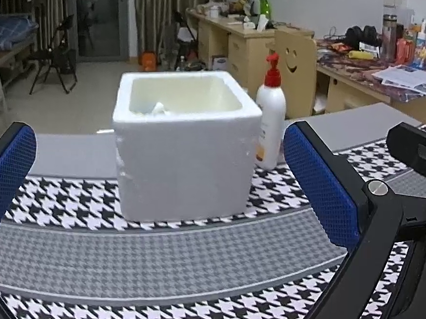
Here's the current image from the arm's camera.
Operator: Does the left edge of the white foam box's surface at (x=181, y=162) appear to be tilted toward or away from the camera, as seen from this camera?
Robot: toward
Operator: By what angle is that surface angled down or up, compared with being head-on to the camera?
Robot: down by 35 degrees
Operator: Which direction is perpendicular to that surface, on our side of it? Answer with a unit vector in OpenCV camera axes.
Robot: (0.21, 0.55, -0.81)
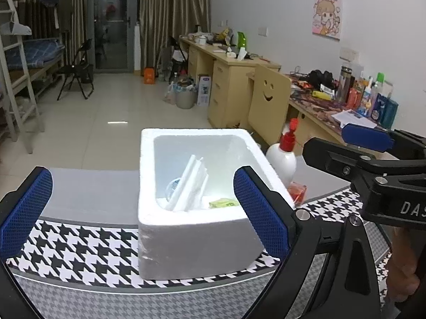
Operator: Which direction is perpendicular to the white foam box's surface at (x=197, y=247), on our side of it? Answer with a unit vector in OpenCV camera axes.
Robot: (0.26, 0.61, -0.75)
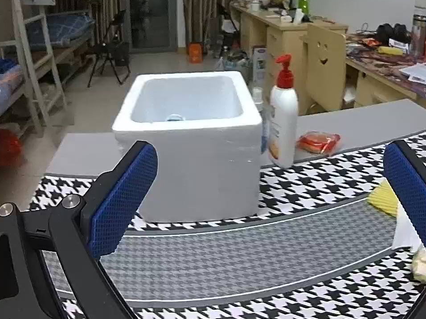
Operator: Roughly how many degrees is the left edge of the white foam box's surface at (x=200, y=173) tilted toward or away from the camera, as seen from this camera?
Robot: toward by 3 degrees
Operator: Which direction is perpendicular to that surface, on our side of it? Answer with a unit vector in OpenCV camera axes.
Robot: (0.08, 0.61, -0.79)
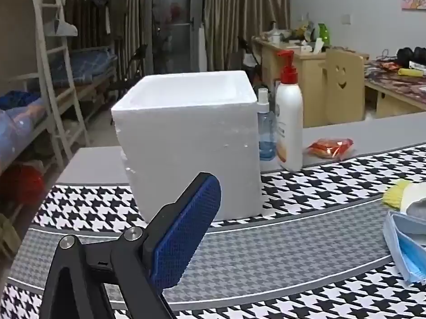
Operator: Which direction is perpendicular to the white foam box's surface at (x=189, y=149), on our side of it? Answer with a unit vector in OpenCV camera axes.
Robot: (0.00, 0.48, -0.88)
